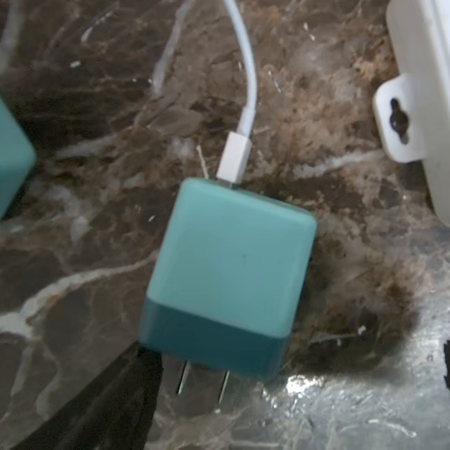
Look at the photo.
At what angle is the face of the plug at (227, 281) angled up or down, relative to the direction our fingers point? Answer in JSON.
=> {"direction": "up", "degrees": 28}
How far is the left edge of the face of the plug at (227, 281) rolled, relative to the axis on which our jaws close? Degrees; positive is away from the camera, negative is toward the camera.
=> -4
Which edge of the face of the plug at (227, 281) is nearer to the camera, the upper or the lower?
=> Upper
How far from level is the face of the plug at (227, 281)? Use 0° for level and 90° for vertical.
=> 4 degrees
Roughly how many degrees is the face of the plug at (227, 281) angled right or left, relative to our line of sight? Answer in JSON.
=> {"direction": "left", "degrees": 9}
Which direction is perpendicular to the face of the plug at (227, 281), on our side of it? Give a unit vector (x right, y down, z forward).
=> x=-0.16, y=0.11, z=-0.98
